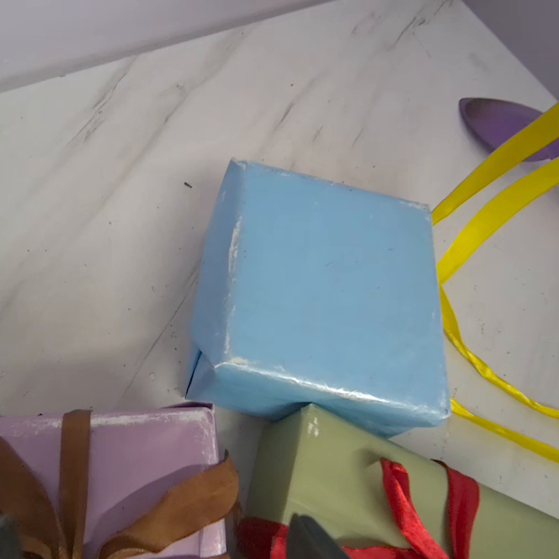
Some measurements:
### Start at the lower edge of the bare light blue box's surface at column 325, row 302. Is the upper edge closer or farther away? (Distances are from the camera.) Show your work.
Normal (right, down, forward): x=0.38, y=-0.43, z=-0.82
Result: Farther away

